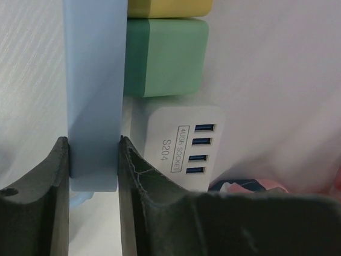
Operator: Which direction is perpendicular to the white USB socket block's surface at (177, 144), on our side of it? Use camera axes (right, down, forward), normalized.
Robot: x=0.39, y=0.46, z=-0.80
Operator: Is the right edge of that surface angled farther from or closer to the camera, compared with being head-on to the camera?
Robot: Farther from the camera.
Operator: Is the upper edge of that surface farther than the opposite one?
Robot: No.
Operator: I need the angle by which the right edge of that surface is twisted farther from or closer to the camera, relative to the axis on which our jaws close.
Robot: Farther from the camera by 9 degrees.
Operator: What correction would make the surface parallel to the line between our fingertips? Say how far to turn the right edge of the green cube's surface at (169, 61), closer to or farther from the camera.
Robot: Turn it closer to the camera by 14 degrees.
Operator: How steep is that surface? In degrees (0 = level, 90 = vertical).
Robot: 6 degrees.
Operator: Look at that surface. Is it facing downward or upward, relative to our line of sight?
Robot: Downward.
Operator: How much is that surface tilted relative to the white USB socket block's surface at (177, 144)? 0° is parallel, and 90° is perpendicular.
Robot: 5 degrees.
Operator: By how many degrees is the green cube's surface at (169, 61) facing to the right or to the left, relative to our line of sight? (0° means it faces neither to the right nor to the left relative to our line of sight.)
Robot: To the right by 29 degrees.
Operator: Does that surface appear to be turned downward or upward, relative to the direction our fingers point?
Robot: Upward.
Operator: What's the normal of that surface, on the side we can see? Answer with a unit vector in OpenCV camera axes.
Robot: x=0.46, y=0.48, z=-0.75
